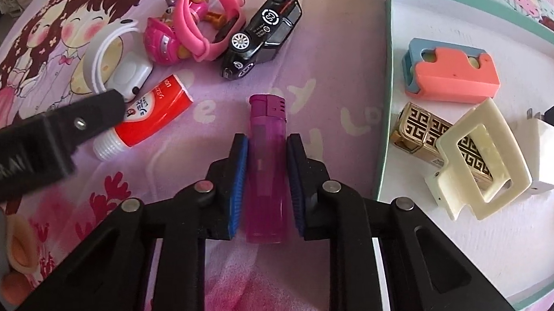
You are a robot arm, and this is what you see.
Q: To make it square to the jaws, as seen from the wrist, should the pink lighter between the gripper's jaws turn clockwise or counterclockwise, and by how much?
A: turn it 2° CCW
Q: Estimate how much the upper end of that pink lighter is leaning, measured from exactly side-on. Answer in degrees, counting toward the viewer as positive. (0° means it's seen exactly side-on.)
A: -8
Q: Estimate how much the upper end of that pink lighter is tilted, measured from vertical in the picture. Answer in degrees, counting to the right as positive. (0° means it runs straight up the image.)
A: 1
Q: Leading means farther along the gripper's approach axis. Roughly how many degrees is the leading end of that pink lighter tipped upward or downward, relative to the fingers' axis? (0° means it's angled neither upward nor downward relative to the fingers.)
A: 47° up
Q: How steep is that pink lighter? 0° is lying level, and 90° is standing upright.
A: 3°
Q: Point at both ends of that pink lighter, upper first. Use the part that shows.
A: x=268, y=94 and x=265, y=243
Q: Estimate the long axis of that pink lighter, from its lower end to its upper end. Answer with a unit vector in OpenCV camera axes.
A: (0.00, -0.98, 0.18)
